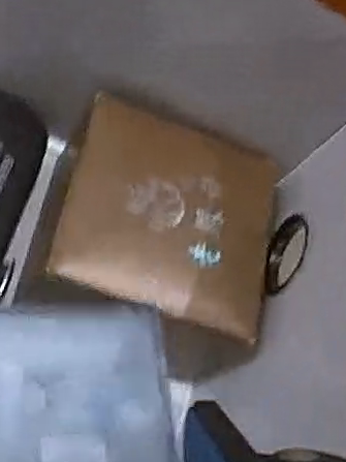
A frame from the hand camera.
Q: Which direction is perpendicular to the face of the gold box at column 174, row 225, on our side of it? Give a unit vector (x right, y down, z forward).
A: [0.36, -0.34, -0.87]
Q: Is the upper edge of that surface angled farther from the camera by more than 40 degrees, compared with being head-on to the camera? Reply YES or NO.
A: NO
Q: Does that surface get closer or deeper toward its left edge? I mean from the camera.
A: closer
